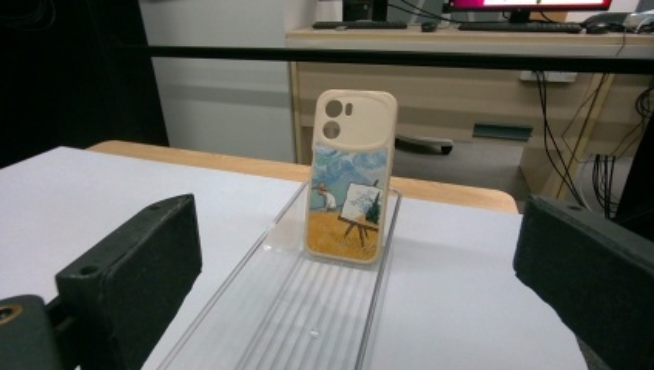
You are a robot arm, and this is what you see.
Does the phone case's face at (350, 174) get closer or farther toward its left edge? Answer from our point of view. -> Farther
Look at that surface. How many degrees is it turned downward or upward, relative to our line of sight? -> 1 degree downward
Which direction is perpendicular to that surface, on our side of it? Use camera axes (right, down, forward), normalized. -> (-0.28, 0.05, -0.96)
